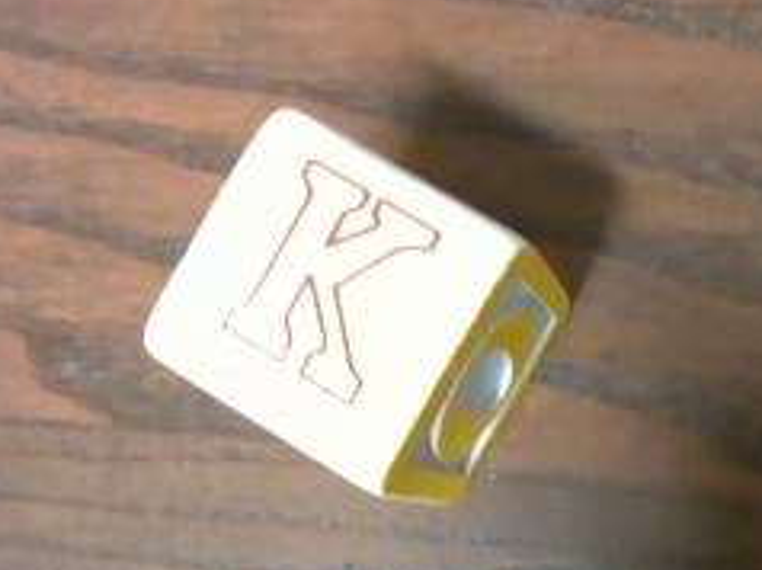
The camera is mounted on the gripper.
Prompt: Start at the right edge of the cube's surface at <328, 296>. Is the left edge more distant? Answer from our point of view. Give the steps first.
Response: Normal (right, down, forward): [-0.34, -0.23, -0.91]
Result: Yep

